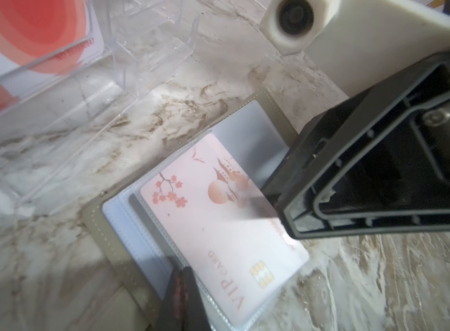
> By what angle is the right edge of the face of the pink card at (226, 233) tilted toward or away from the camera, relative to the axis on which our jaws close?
5 degrees away from the camera
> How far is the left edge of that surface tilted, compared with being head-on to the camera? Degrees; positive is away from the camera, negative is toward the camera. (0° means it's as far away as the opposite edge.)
-17
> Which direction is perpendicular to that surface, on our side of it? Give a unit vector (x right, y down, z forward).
(0.29, -0.32, -0.90)
